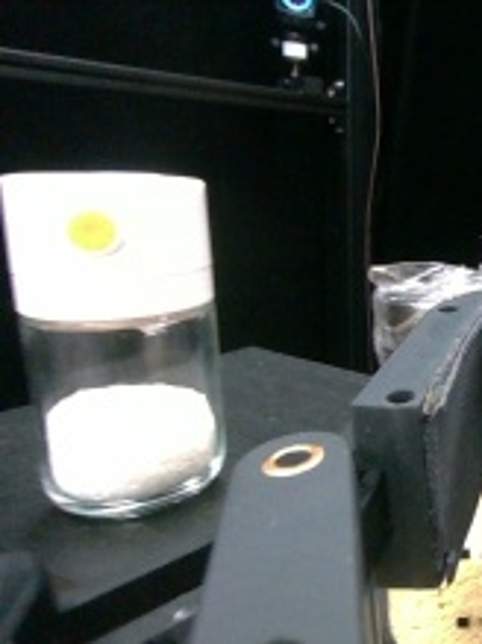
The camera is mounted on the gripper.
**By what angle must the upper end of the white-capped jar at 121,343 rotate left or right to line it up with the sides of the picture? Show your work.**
Ends: upper 110,171; lower 132,516
Result: turn it 4 deg right

